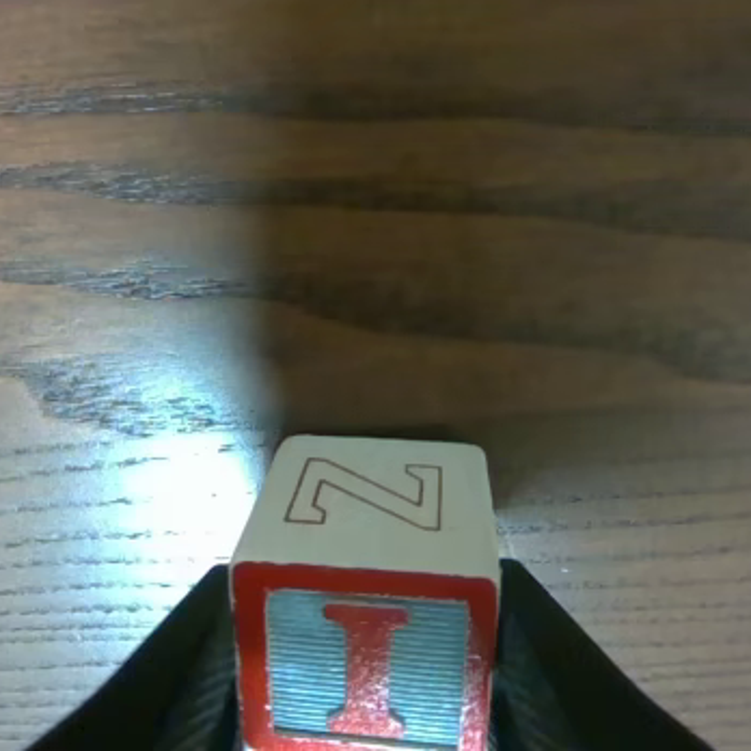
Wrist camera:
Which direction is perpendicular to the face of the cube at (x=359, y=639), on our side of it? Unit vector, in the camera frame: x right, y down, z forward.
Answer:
[-0.08, 0.29, -0.95]
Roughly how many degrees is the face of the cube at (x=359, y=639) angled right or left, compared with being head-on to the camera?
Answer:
Left by 8 degrees.
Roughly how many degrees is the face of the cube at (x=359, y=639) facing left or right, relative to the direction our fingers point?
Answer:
Left by 6 degrees.
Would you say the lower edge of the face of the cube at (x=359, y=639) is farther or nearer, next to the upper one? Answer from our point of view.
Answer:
Farther.
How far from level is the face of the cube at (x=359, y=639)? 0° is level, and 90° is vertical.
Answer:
5 degrees.
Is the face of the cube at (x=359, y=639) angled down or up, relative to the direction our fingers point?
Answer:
Up.
